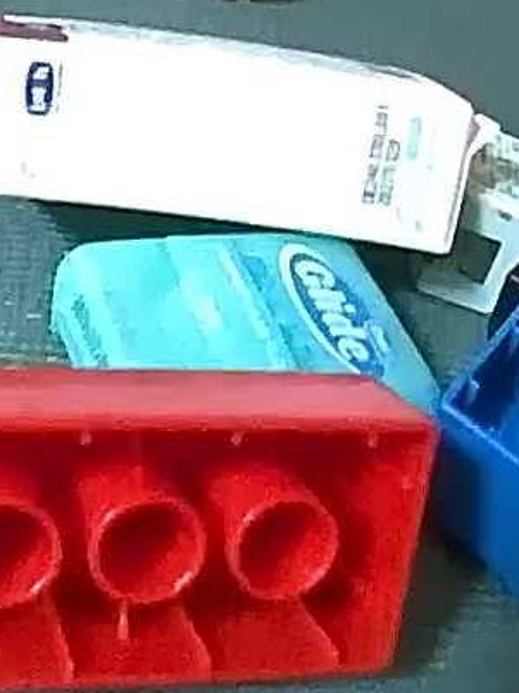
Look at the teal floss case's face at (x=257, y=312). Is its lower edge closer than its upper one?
Yes.
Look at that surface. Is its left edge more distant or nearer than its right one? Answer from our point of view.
Nearer.
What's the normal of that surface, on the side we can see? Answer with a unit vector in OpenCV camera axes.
(0.24, -0.69, -0.68)
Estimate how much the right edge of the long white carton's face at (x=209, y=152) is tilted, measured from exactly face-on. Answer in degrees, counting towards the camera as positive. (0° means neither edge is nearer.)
-11
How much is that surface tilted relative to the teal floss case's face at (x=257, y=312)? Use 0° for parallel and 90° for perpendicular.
63°.
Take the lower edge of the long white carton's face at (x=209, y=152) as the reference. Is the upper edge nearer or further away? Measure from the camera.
Nearer.
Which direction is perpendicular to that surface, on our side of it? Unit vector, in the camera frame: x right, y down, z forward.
(0.22, 0.32, -0.92)
